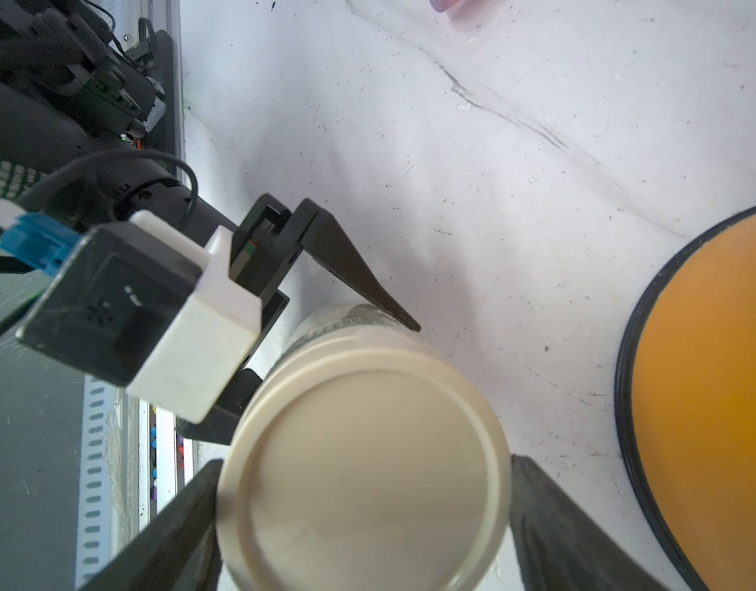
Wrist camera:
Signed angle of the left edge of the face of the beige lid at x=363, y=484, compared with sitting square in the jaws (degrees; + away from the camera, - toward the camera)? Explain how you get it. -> Normal (right, down, forward): [0.06, 0.04, -1.00]
Line between the fingertips: [1.00, 0.01, 0.03]
Result: -1
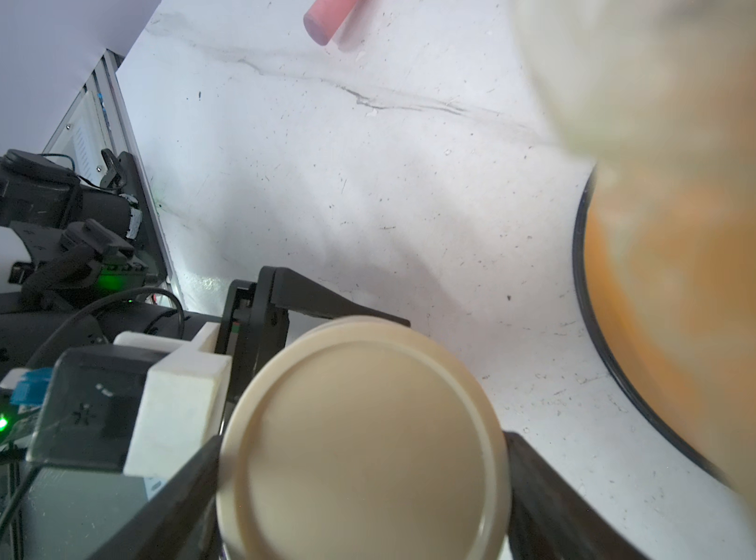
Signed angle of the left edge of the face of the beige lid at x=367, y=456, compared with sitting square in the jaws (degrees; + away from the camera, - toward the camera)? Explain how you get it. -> Normal (right, down, forward): [0.01, -0.05, -1.00]
Line between the fingertips: [1.00, 0.01, 0.05]
Result: 2
